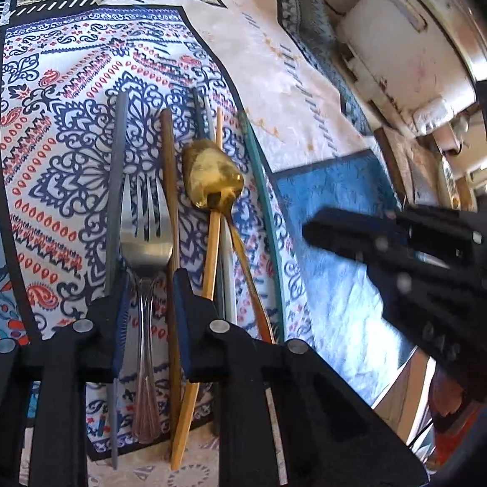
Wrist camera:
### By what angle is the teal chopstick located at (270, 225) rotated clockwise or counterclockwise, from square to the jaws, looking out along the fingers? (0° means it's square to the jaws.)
8 deg counterclockwise

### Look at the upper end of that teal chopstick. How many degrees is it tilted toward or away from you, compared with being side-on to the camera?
6 deg away from me

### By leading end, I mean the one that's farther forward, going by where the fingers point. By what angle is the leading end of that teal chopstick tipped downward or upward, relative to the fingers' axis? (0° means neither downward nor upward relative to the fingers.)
63 deg upward

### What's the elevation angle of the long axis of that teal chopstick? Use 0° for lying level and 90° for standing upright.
1 deg

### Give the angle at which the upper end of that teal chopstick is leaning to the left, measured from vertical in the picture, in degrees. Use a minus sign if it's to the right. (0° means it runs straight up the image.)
10

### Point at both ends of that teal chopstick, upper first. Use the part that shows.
(241, 111) and (282, 341)

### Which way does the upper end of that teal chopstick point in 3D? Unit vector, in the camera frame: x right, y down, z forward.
(-0.17, -0.99, 0.04)

